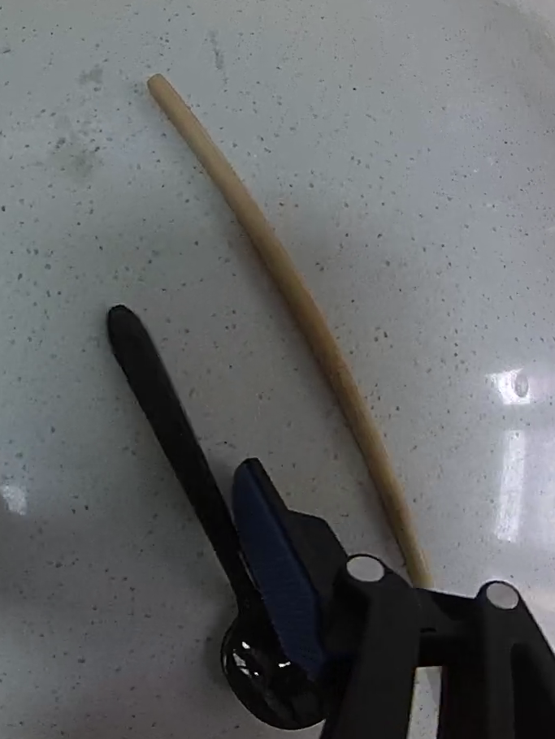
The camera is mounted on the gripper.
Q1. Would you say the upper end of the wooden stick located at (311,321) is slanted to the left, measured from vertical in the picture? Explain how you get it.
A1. Ends: upper (153,75); lower (425,588)
Result: yes

